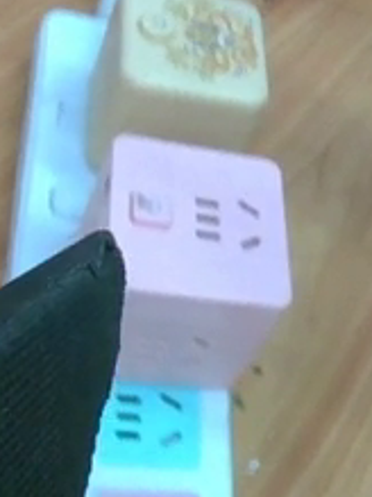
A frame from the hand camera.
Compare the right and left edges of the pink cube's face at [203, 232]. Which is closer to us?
left
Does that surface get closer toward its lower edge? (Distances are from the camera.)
yes
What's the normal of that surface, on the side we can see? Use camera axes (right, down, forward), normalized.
[0.29, -0.53, -0.80]
